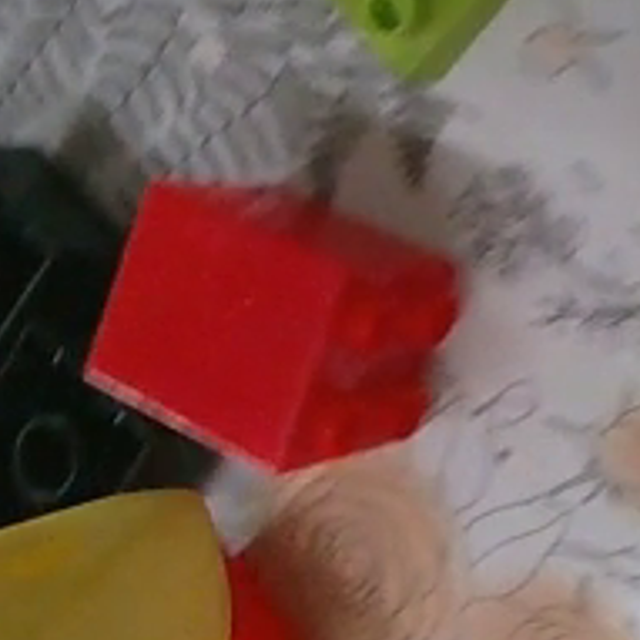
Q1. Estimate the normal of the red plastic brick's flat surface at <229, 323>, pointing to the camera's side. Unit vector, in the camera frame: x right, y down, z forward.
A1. [-0.56, 0.04, -0.82]

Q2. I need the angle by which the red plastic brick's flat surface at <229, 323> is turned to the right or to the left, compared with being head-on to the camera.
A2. 38° left

